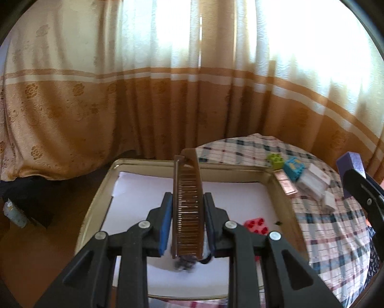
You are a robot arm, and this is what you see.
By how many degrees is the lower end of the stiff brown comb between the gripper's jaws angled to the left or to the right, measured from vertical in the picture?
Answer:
Right by 2 deg.
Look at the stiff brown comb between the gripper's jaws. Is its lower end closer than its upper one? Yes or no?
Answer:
Yes.
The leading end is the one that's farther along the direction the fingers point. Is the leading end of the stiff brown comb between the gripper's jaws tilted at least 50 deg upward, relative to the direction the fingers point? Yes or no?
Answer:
No.
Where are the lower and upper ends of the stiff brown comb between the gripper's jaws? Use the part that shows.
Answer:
(190, 260) and (186, 148)
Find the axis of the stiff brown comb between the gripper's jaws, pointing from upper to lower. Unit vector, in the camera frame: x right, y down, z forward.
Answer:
(0.05, 0.80, -0.59)
